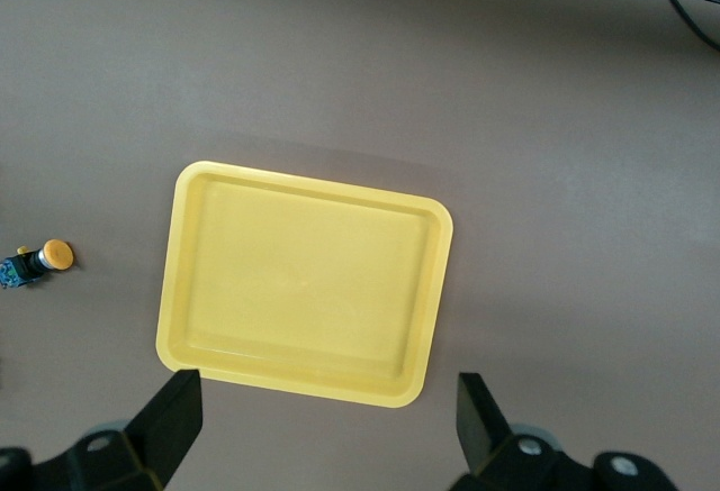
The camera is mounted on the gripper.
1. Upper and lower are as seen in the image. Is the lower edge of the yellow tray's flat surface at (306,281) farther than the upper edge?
yes
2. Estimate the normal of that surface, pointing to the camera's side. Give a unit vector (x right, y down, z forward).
[0.00, 0.15, -0.99]
